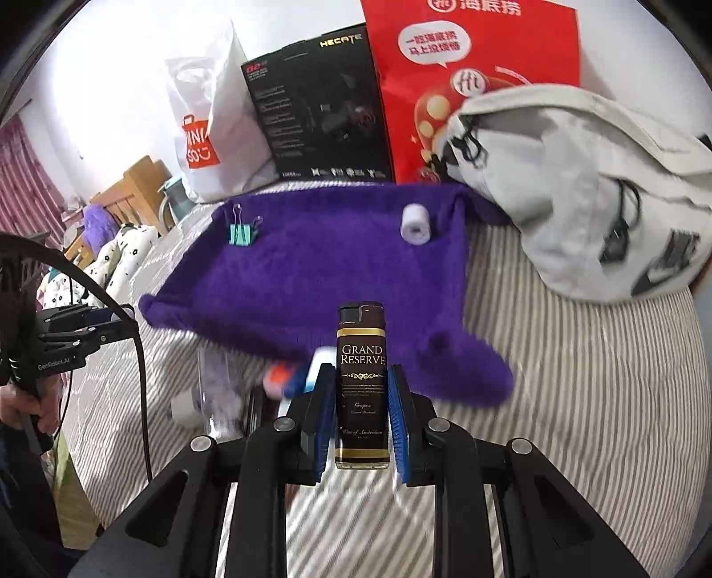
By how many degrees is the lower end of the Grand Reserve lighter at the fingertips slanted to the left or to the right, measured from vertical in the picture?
0 degrees
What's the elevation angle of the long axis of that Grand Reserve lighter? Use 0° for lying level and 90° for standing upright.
11 degrees
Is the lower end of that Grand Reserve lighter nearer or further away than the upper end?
nearer
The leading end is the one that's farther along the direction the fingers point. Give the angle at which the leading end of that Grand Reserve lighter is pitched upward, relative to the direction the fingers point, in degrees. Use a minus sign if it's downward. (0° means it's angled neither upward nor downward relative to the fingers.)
49
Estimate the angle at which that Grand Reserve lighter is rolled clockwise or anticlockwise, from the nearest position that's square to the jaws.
0 degrees
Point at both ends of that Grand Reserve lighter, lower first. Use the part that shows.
361,469 and 362,301
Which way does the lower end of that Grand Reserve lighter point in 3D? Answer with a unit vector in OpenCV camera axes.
x=-0.01, y=0.87, z=-0.49
